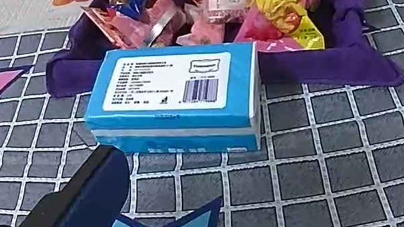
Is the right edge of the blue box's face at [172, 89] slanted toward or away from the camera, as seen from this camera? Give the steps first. Normal (right, down, forward): (-0.23, -0.58, -0.79)
Result: toward the camera
